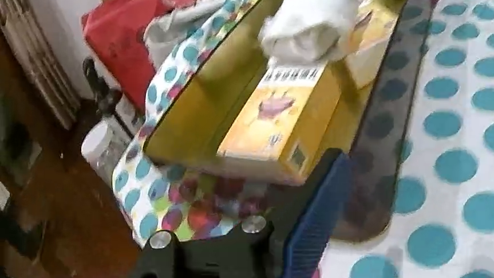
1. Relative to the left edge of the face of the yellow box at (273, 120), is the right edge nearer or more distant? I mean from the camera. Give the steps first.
Normal (right, down, forward): x=-0.49, y=-0.65, z=-0.58
Result: Nearer
